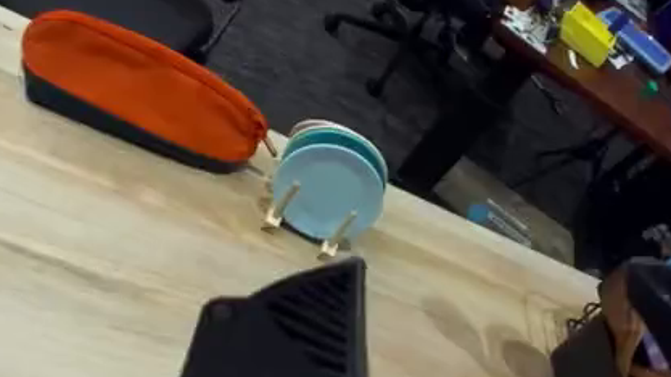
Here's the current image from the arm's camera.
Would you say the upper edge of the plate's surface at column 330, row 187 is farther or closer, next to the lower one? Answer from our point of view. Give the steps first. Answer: Normal (right, down, forward): [-0.11, 0.53, -0.84]
Result: closer
